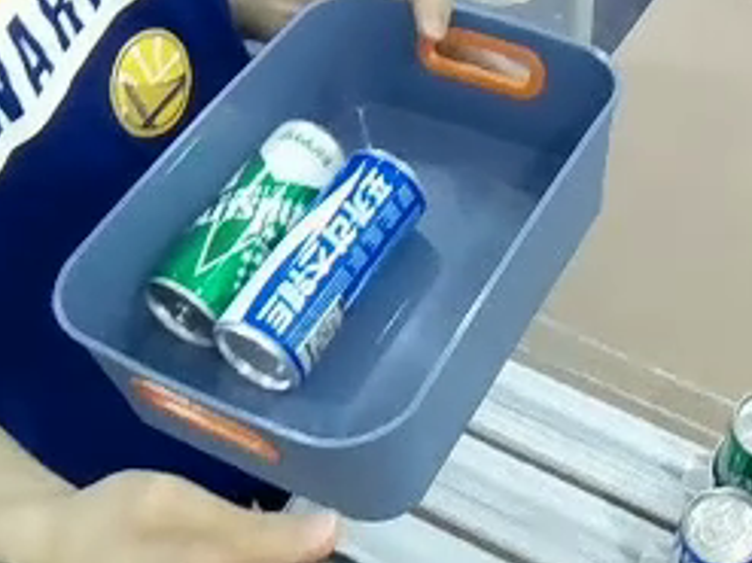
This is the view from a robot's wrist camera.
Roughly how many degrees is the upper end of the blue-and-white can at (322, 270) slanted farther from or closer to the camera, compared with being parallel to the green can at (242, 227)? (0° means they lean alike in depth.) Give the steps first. Ends: upper (403, 165); lower (243, 375)
Axis, lower to upper (right, down, forward): (0.52, -0.71, 0.47)
Other ends: upper (324, 131); lower (162, 324)
Other axis, lower to upper: (0.54, -0.72, 0.44)
Result: 2 degrees farther
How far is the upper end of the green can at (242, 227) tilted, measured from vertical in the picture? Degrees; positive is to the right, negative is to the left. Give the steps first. Ends: upper (324, 131); lower (162, 324)
Result: 40
